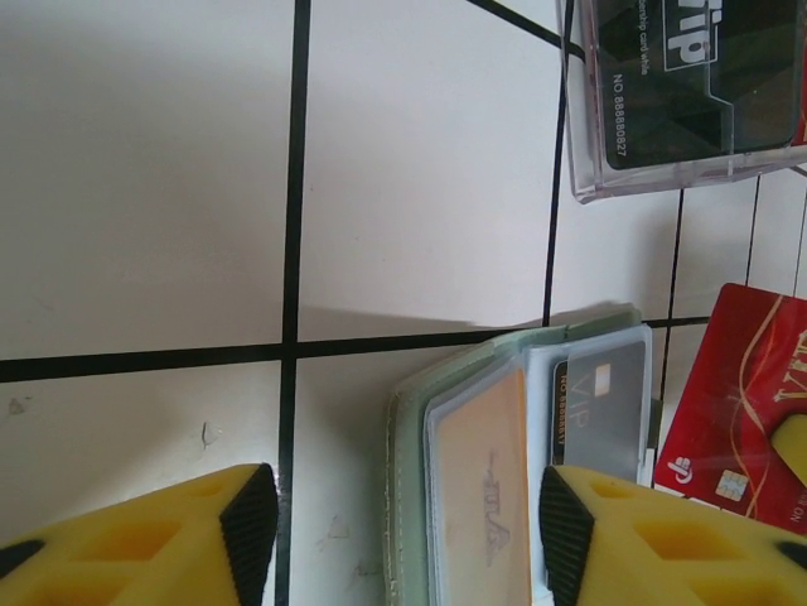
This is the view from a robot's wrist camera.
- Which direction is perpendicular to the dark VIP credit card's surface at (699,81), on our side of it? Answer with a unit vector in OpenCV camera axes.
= x=-0.52, y=0.25, z=-0.82
